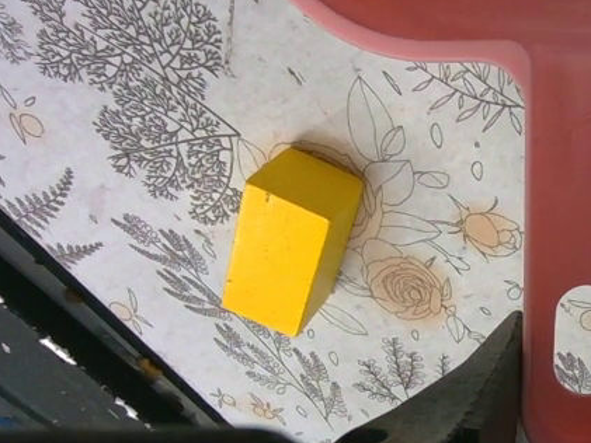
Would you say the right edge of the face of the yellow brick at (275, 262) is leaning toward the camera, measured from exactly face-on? yep
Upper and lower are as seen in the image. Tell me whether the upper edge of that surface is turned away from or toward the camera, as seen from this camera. toward the camera
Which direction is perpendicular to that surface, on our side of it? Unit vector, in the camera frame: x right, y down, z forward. x=-0.45, y=0.48, z=-0.75
